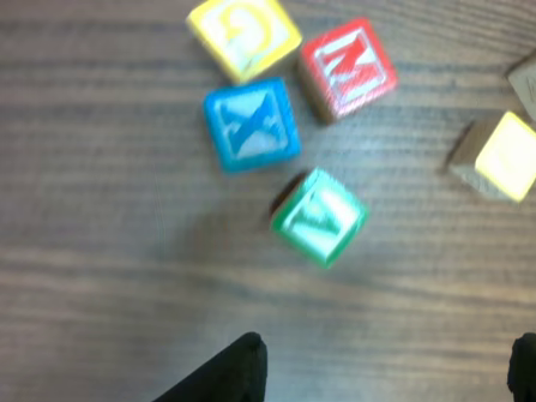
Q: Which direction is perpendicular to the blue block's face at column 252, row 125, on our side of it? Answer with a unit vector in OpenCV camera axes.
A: x=-0.02, y=0.05, z=-1.00
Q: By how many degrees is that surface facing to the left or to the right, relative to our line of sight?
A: To the left by 3°.
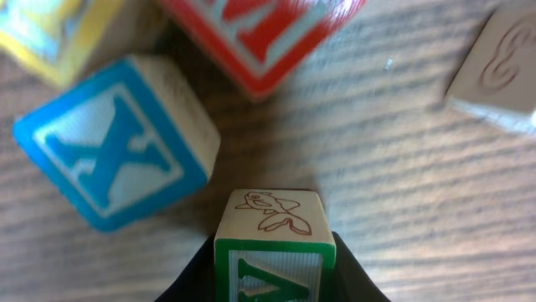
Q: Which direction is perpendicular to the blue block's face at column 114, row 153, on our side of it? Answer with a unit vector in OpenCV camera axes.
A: x=0.08, y=0.32, z=-0.95
